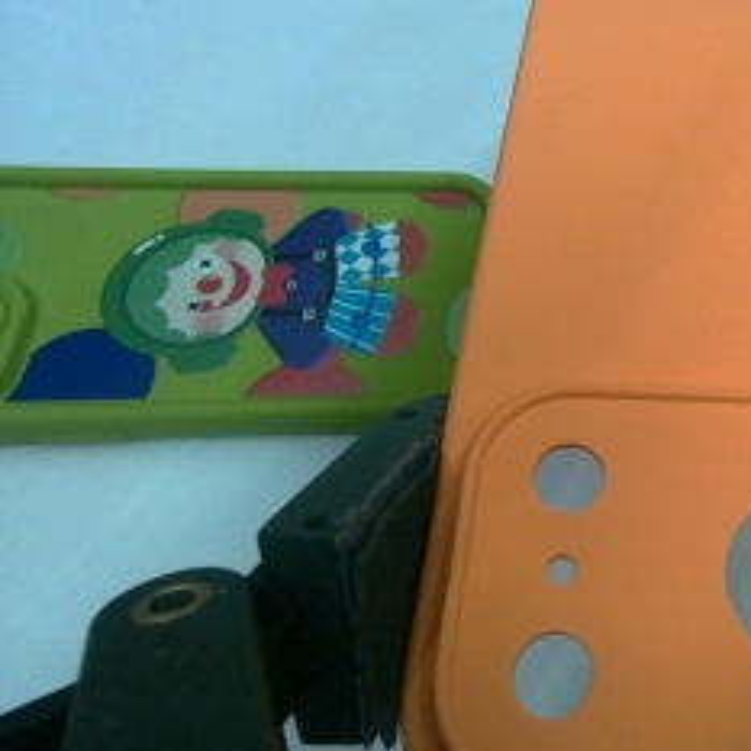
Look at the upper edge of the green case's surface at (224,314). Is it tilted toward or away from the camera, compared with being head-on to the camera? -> Away from the camera.
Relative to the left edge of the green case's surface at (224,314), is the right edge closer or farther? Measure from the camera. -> Closer.
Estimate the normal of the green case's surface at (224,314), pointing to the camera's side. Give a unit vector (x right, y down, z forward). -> x=-0.26, y=-0.44, z=-0.86
